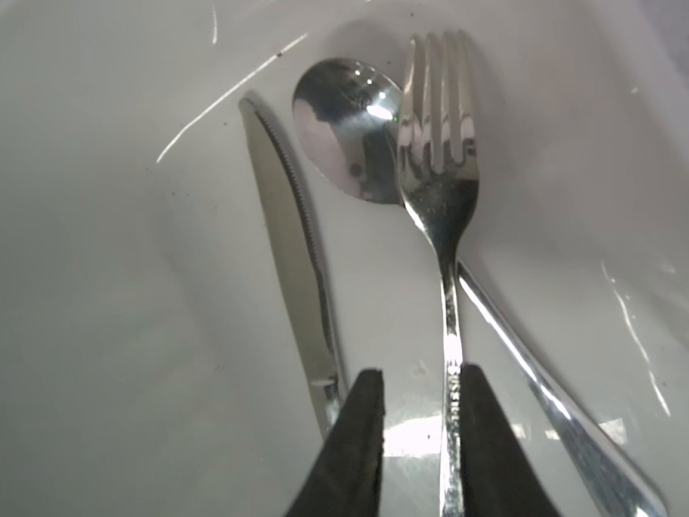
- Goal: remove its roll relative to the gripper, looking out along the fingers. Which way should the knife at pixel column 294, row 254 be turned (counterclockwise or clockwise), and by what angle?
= turn it clockwise by 15°
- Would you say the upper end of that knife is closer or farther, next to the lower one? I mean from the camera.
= closer
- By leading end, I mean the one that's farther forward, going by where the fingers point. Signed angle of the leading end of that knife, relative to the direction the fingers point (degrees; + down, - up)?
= -65
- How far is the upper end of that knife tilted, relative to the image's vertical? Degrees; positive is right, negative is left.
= -14
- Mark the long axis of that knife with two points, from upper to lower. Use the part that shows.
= column 256, row 95 and column 337, row 429
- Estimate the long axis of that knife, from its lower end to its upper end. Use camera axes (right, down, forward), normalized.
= x=-0.26, y=-0.94, z=-0.21
